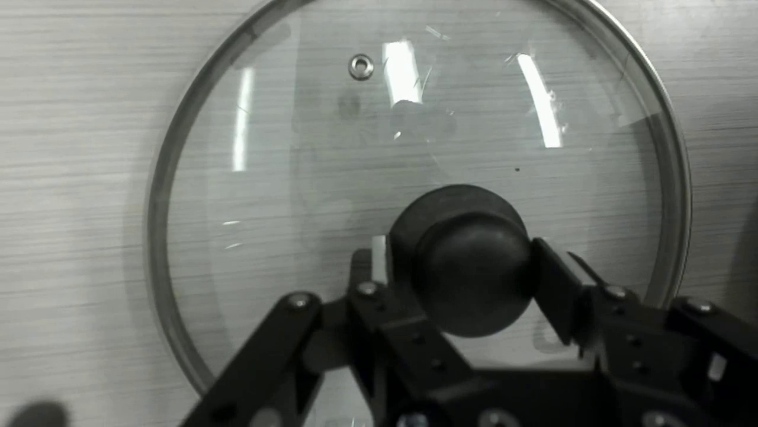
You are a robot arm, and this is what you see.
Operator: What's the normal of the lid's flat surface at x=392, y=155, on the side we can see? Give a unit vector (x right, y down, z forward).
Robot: (0.12, 0.18, -0.98)
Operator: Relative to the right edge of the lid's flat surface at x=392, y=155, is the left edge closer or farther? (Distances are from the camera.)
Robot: Closer.
